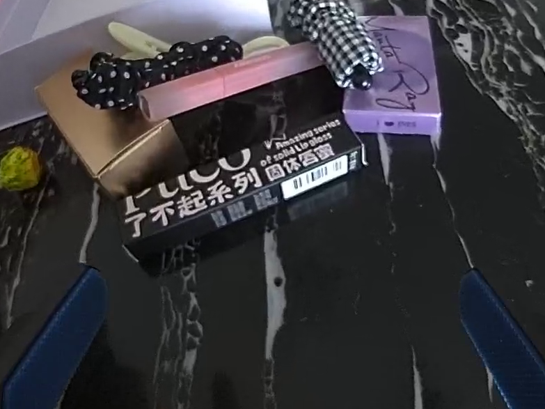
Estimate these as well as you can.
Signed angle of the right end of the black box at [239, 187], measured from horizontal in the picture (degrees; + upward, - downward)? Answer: 22
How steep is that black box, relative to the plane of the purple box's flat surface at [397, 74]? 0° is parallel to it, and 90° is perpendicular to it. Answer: 1°.
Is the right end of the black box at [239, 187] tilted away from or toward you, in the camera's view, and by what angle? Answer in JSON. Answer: {"direction": "away", "degrees": 2}
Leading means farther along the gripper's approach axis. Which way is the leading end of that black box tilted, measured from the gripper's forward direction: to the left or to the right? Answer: Right.
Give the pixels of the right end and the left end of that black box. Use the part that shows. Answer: [358, 137] and [120, 235]
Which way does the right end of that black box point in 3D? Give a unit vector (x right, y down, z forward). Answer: (0.92, -0.39, 0.09)
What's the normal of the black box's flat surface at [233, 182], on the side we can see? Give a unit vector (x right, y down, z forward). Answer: (-0.15, -0.53, -0.84)
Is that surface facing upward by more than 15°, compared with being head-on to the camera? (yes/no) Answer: Yes.
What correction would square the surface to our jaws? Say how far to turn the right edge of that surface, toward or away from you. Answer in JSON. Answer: {"turn": "away", "degrees": 8}
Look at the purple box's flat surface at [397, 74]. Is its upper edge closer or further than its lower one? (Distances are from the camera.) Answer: Further.
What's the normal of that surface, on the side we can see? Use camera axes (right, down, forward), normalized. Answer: (-0.17, -0.53, -0.83)
